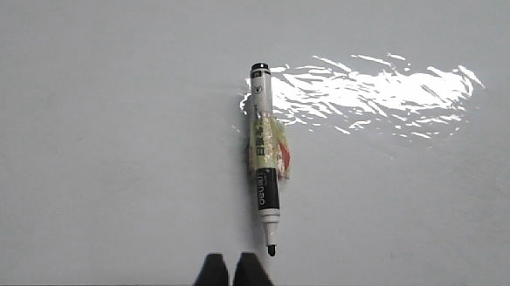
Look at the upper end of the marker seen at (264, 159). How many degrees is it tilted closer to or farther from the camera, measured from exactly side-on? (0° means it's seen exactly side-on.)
farther by 17 deg
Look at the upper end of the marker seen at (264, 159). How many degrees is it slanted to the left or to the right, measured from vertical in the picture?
left by 4 deg
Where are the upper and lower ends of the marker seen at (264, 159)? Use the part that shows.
(257, 63) and (272, 255)
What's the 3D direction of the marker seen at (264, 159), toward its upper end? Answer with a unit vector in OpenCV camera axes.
x=-0.07, y=-0.95, z=0.31
